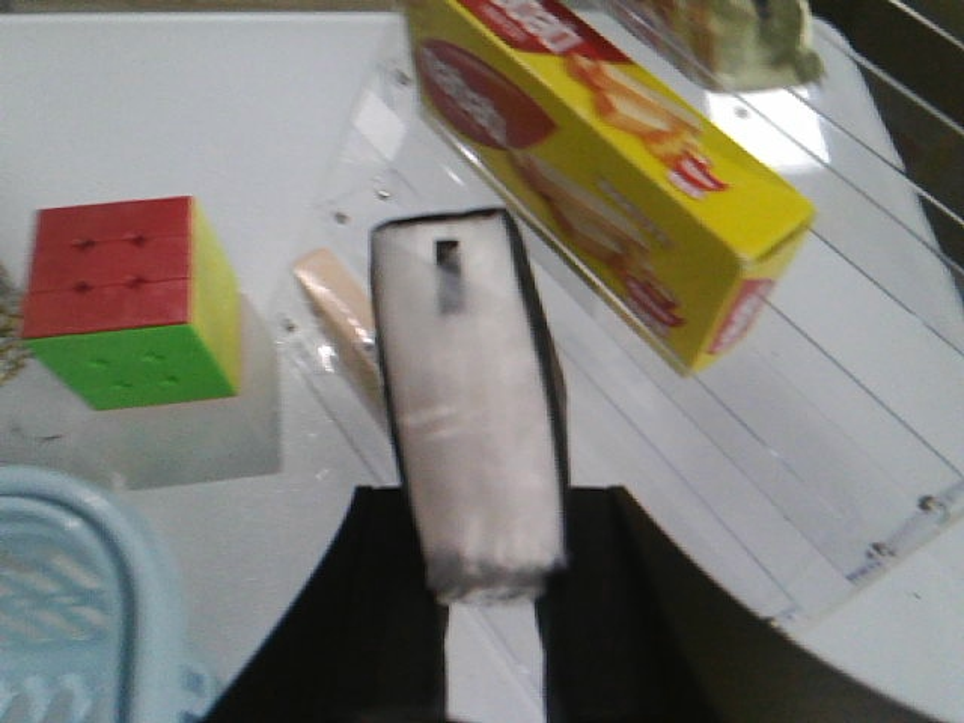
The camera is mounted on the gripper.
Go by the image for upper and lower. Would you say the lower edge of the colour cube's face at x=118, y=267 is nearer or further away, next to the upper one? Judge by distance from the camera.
Nearer.

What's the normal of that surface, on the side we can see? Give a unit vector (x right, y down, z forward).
x=0.02, y=-0.48, z=-0.88

